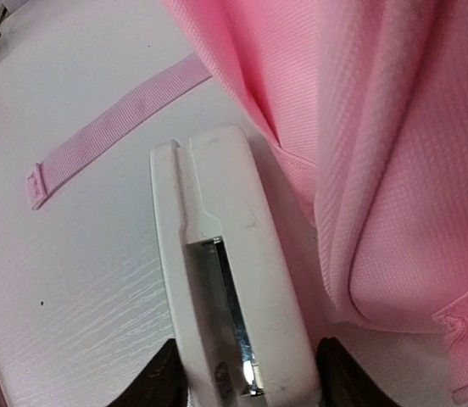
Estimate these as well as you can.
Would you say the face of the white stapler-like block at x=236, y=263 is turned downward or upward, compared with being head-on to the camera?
upward
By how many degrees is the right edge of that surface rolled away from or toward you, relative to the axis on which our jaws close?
6° toward me
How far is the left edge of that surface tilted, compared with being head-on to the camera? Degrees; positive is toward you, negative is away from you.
-10
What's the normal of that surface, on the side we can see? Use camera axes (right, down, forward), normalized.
(-0.18, -0.37, -0.91)
